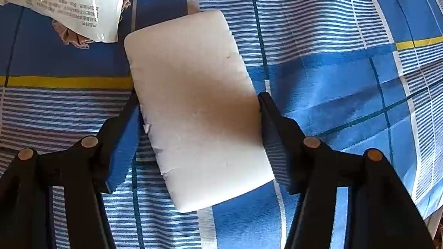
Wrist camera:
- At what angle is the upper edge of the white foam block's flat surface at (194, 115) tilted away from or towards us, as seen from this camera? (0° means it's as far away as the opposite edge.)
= Away from us by 2°
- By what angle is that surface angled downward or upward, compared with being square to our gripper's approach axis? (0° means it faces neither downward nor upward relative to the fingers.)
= Upward by 37°
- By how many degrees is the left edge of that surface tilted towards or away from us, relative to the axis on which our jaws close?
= Towards us by 1°
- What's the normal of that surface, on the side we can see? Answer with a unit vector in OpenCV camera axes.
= (0.11, 0.00, -0.99)
